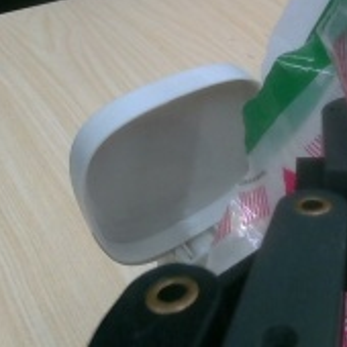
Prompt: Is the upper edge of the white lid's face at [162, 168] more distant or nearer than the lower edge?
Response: nearer

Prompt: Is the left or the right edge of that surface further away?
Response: the right edge

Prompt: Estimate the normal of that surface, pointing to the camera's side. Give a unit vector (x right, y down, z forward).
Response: [0.52, 0.63, -0.58]

